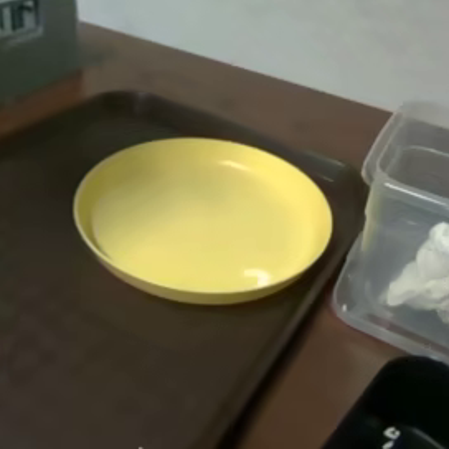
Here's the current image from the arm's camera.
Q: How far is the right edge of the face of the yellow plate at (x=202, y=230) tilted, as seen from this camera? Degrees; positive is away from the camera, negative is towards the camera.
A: 4
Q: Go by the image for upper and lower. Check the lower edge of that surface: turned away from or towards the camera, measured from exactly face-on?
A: Towards the camera
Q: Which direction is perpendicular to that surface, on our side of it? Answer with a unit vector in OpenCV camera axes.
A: [0.07, -0.77, -0.64]
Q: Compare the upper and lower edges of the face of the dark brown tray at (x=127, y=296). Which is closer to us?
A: The lower edge
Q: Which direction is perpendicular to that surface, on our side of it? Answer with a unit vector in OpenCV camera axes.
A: [0.07, -0.78, -0.62]
